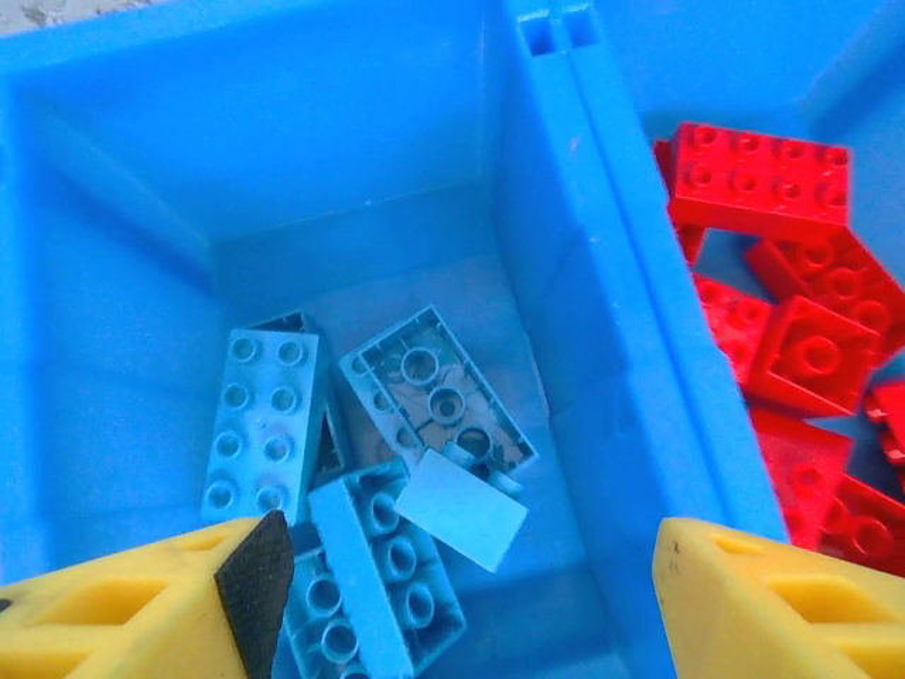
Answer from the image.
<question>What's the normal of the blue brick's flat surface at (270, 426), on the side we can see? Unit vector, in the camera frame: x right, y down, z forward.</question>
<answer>(-0.05, -0.22, -0.97)</answer>
